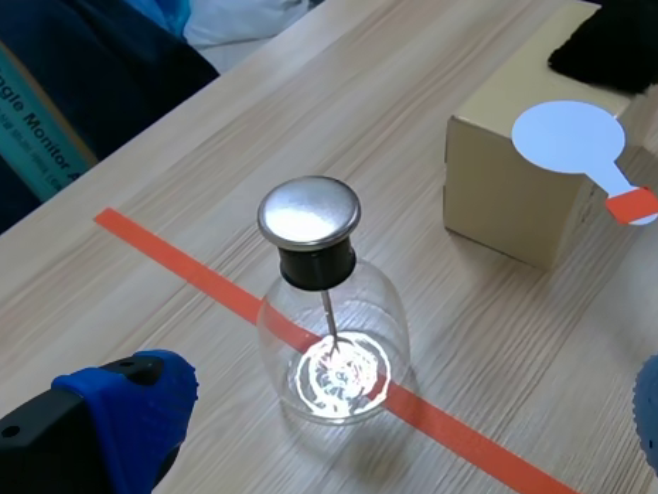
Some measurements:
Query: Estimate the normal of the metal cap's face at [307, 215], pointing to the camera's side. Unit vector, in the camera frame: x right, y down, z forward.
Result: (-0.12, -0.67, -0.73)
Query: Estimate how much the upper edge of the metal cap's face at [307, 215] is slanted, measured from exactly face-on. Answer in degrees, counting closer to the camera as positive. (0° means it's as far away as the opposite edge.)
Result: -46
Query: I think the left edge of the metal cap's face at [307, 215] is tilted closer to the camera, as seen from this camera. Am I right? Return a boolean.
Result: false
